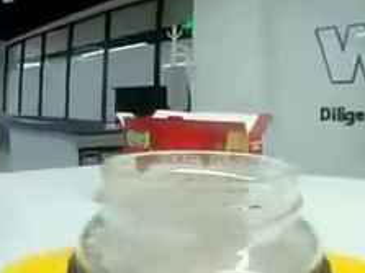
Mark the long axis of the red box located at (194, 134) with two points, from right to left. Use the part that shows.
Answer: (271, 134) and (118, 133)
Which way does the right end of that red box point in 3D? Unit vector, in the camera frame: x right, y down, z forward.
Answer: (0.79, 0.01, -0.62)
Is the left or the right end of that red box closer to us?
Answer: Right
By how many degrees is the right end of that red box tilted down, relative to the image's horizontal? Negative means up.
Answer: 0
